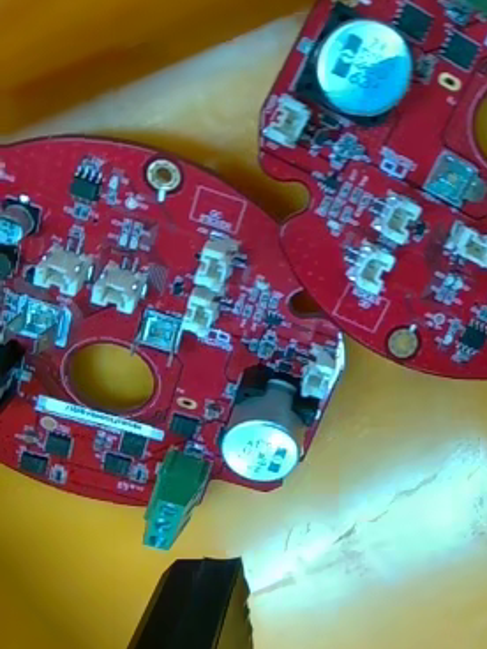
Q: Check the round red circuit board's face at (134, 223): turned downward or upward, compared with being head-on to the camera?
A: Down
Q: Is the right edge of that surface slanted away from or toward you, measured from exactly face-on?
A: Toward
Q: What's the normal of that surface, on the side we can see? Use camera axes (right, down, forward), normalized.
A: [-0.13, 0.50, -0.86]
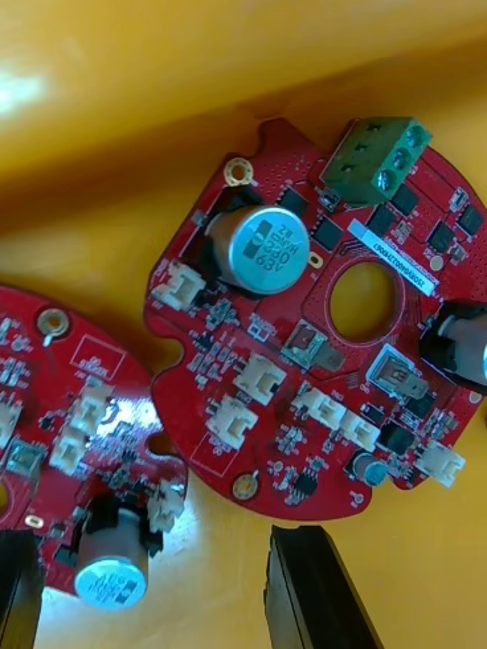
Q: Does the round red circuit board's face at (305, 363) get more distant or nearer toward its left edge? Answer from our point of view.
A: Nearer
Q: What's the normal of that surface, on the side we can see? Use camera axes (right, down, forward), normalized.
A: [0.36, 0.21, -0.91]
